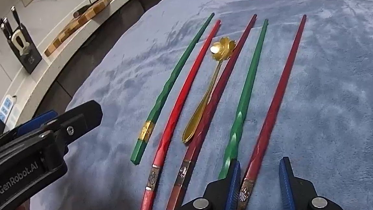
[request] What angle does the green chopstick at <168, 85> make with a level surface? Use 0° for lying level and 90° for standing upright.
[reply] 1°
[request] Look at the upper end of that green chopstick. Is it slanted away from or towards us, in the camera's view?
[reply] Away
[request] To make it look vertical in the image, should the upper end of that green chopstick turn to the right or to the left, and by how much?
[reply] Turn it left by 28°
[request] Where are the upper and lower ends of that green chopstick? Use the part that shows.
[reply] <213, 13> and <133, 163>
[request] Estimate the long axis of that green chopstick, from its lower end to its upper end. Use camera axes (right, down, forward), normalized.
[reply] x=0.33, y=-0.78, z=0.53
